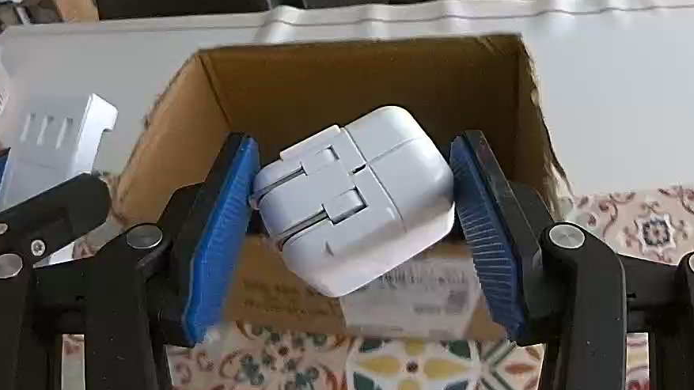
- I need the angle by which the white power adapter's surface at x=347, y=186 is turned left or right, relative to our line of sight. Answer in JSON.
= {"direction": "left", "degrees": 9}
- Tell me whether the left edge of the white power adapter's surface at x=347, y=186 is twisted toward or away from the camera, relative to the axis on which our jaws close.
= Away
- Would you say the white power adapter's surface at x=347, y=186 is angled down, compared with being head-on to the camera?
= No
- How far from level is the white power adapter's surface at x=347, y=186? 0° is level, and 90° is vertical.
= 21 deg
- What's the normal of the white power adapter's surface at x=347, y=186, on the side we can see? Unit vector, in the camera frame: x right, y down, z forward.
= (-0.16, -0.25, -0.96)
